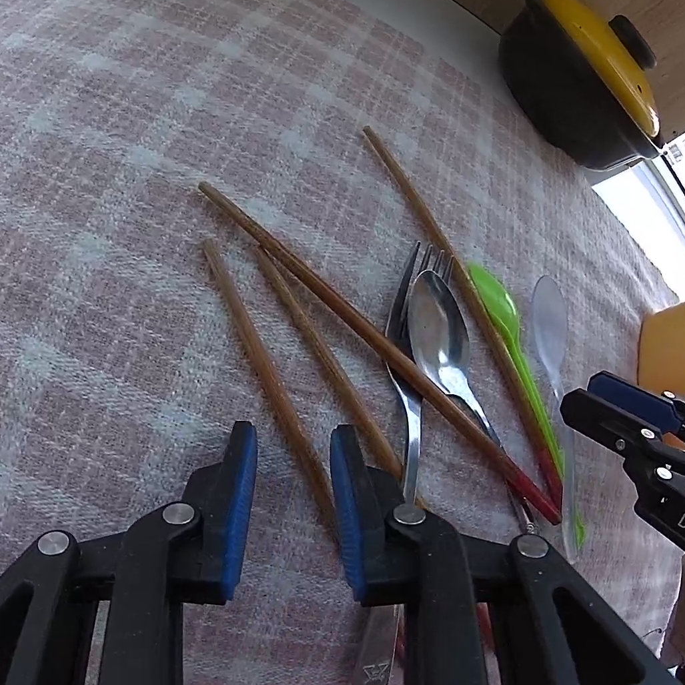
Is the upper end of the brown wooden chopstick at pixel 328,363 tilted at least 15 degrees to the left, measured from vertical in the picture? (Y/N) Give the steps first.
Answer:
Ends: upper 255,247; lower 400,479
Result: Y
